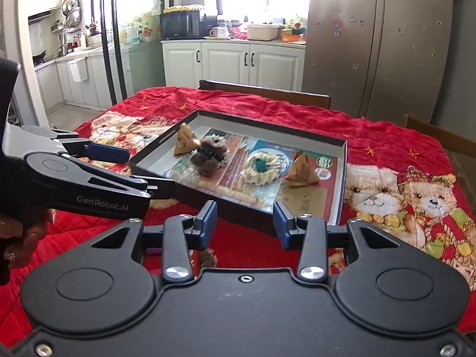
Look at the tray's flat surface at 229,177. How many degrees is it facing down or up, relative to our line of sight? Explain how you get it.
Normal (right, down, forward): (-0.02, -0.74, -0.67)
Result: up by 48°

